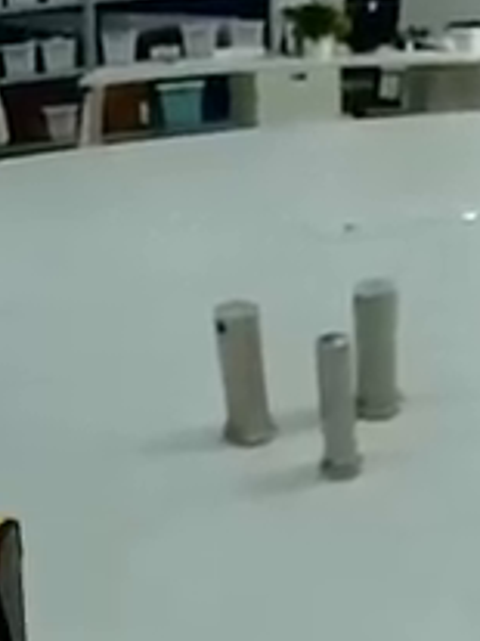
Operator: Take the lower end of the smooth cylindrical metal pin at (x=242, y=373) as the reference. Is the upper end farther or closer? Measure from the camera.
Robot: Closer
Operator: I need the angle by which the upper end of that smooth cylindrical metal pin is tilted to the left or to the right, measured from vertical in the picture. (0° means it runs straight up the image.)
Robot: 7° left
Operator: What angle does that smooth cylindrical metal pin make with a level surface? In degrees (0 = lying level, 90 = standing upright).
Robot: 89°
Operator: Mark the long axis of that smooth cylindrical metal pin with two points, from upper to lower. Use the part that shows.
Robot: (x=234, y=301) and (x=251, y=445)
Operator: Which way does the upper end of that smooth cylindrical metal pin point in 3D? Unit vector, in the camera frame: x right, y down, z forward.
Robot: (-0.09, -0.90, -0.42)
